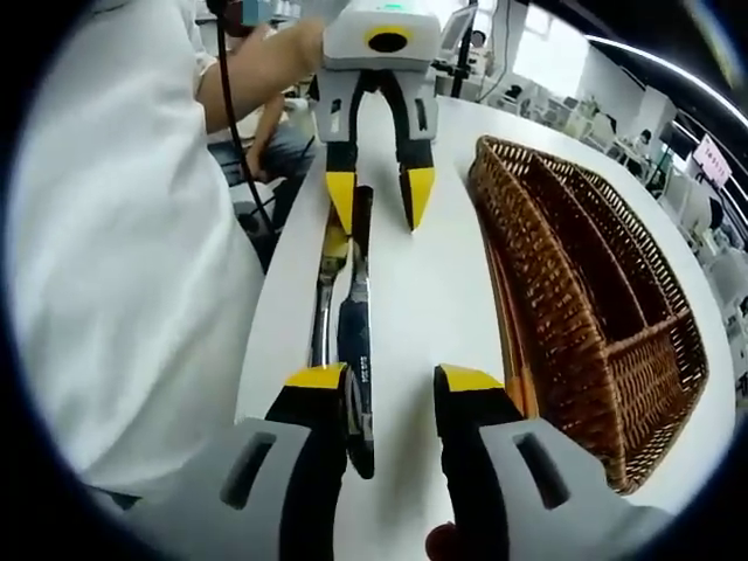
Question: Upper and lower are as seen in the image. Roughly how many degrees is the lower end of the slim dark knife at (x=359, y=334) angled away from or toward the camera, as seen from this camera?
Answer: 33° toward the camera

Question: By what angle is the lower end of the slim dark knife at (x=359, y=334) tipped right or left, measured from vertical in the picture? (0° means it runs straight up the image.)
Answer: 1° right

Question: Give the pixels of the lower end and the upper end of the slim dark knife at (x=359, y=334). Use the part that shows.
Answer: (x=364, y=478) and (x=360, y=186)

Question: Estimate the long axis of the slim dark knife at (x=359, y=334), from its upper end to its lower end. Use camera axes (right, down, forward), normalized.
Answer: (0.03, 0.82, -0.57)

